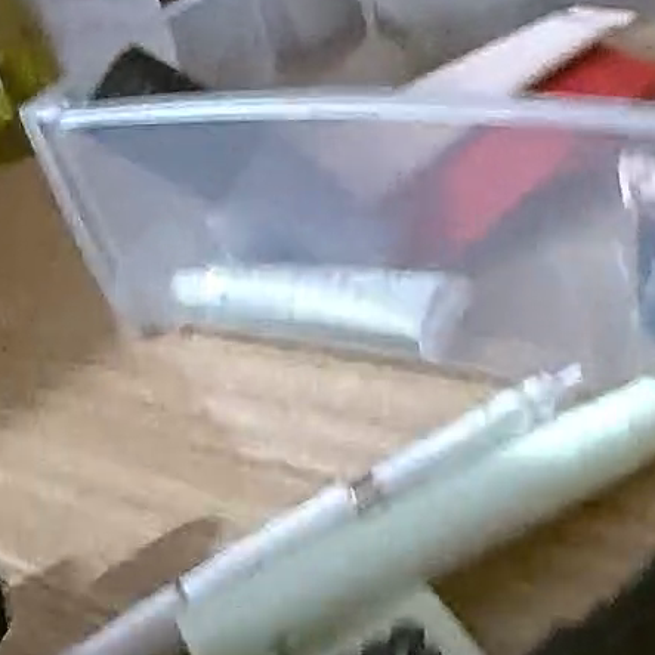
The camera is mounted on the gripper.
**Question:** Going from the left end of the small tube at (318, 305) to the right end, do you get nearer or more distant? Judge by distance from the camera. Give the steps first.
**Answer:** Ends: right (467, 321); left (169, 291)
Axis, left to right (right, down, forward): x=0.82, y=0.10, z=-0.56
Result: Nearer.

